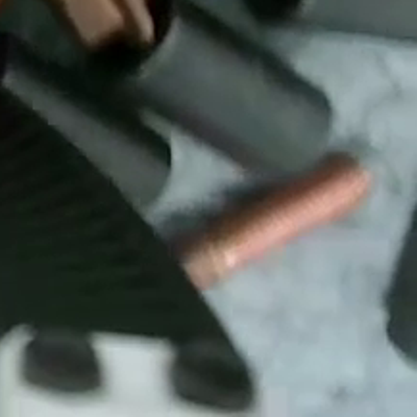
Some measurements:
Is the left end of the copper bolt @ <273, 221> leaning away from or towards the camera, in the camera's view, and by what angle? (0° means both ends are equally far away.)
10° towards the camera
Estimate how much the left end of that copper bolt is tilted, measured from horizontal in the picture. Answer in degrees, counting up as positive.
-29
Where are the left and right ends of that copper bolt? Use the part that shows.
<185, 270> and <366, 170>
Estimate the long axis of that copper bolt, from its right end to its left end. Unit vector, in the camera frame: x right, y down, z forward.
(-0.84, 0.52, -0.12)
